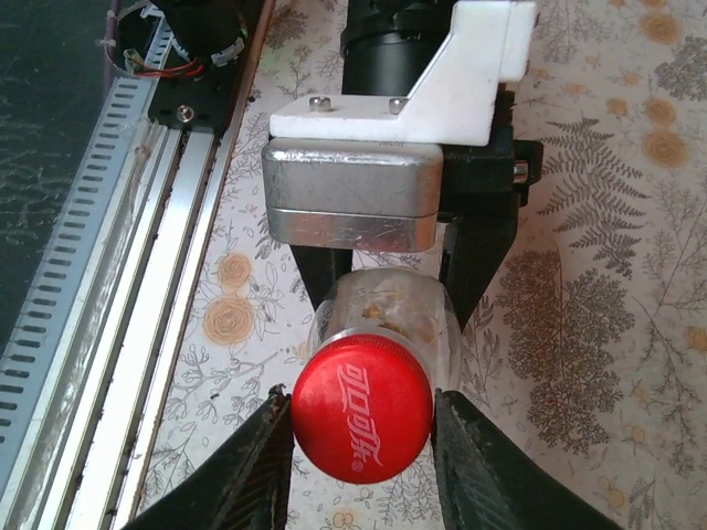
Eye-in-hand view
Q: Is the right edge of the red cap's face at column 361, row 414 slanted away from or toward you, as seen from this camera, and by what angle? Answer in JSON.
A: {"direction": "toward", "degrees": 4}
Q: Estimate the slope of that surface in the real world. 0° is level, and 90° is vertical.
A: 24°
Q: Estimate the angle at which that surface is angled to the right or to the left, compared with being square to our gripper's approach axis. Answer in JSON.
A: {"direction": "left", "degrees": 5}
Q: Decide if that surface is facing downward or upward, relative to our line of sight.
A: down
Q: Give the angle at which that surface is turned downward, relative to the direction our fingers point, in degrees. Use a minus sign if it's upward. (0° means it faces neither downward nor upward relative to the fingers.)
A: -22
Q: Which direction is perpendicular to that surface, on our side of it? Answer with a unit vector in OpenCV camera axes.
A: x=-0.09, y=0.07, z=-0.99
